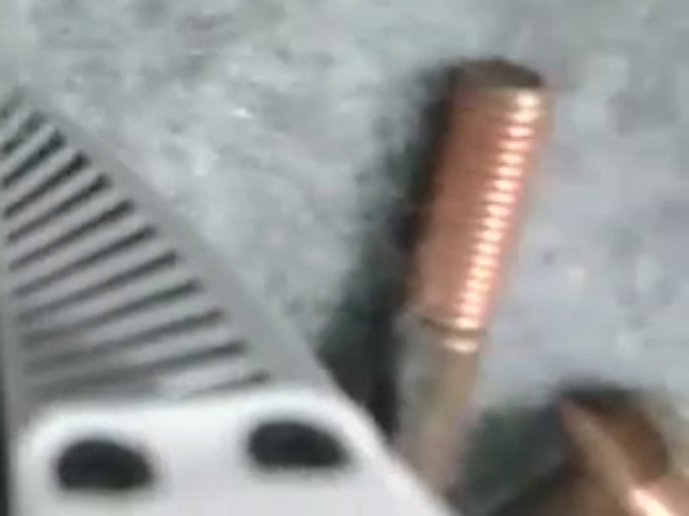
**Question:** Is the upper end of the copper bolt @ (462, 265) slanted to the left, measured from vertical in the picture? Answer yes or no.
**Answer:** no

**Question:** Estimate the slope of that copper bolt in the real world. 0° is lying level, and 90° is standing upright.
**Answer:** 1°

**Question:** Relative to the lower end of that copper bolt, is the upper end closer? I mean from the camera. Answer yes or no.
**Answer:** yes

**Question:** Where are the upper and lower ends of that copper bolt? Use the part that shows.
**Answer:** (507, 61) and (414, 480)

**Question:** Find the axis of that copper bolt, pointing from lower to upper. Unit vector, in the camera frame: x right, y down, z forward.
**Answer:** x=0.17, y=-0.76, z=-0.62

